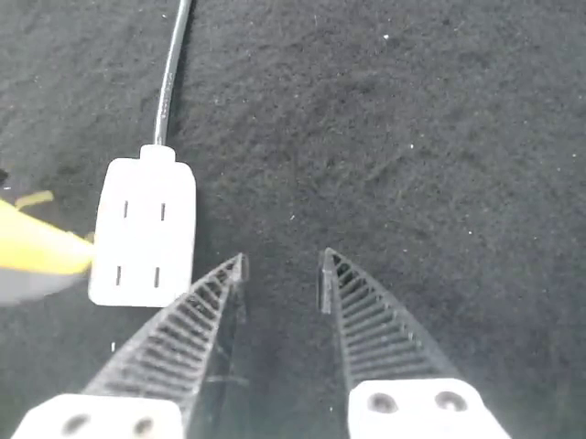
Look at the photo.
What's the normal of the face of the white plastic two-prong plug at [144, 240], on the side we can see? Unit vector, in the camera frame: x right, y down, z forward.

[0.06, -0.20, -0.98]

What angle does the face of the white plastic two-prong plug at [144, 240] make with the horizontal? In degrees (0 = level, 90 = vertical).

7 degrees

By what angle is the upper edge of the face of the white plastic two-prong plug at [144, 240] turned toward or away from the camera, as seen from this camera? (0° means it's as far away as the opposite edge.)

away by 9 degrees

